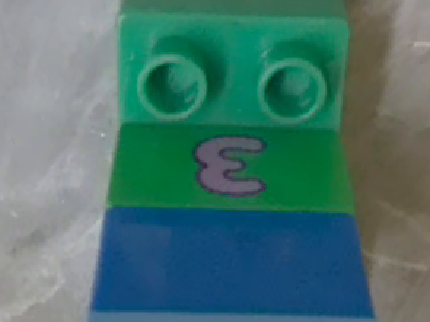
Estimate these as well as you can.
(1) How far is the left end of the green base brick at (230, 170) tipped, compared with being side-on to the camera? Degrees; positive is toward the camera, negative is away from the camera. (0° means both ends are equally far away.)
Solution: 0
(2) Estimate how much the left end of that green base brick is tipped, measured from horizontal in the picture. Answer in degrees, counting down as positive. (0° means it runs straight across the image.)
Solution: -4
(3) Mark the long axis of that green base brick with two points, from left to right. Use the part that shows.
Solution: (108, 162) and (353, 178)
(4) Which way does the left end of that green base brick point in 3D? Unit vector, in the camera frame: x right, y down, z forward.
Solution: (-1.00, -0.06, 0.01)
